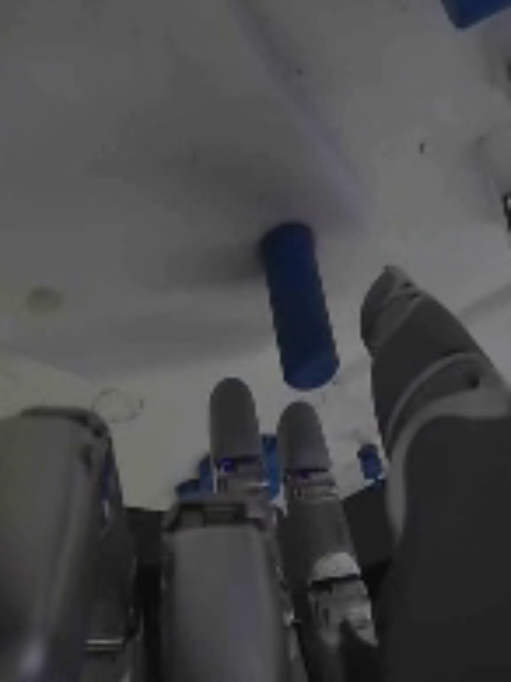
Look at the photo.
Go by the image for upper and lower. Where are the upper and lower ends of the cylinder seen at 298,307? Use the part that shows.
285,223 and 311,389
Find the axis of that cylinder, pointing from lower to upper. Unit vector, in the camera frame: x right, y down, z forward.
x=-0.15, y=-0.89, z=0.43
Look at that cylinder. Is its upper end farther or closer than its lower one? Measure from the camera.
farther
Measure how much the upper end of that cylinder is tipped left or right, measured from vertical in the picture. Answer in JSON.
{"direction": "left", "degrees": 9}
